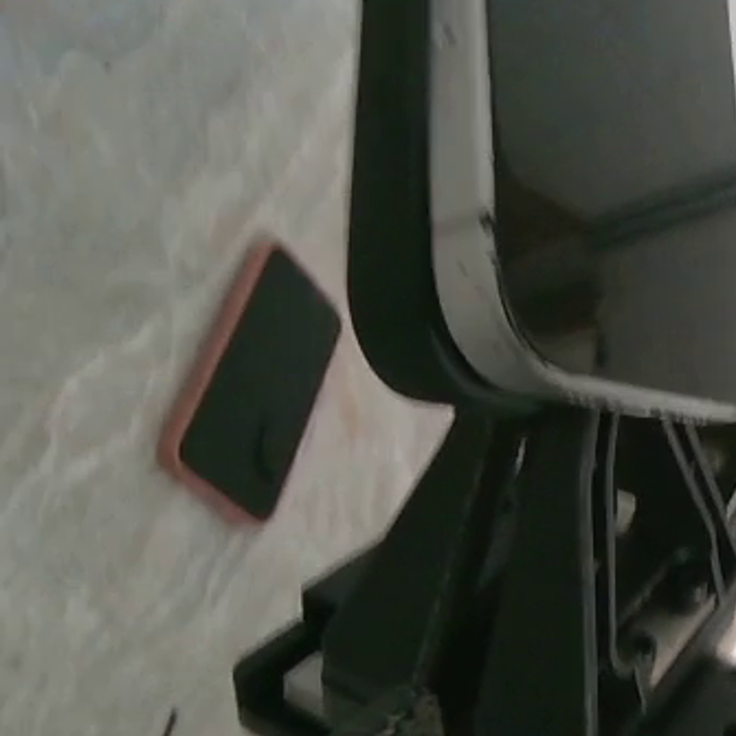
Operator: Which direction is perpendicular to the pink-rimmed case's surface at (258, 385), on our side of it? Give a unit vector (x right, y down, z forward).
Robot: (0.82, -0.12, -0.55)
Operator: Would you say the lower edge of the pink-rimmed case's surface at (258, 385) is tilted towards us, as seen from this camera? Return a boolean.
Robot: true
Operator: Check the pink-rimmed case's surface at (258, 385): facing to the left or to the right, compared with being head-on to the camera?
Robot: right
